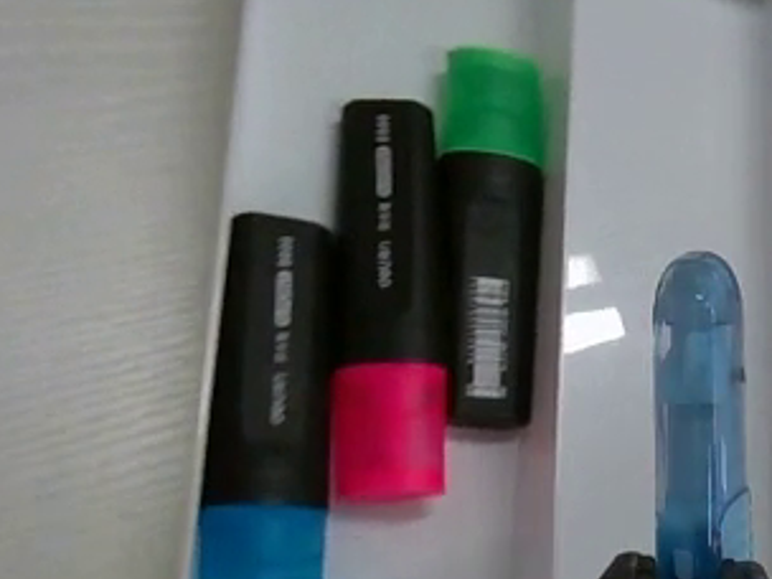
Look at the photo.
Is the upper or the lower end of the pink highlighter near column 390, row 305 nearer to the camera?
Lower.

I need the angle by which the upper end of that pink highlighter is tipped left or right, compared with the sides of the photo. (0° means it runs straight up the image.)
0 deg.

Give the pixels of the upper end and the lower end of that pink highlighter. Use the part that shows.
column 388, row 98 and column 391, row 501

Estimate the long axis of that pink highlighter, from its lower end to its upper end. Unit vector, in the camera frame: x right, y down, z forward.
(0.02, -0.94, 0.35)

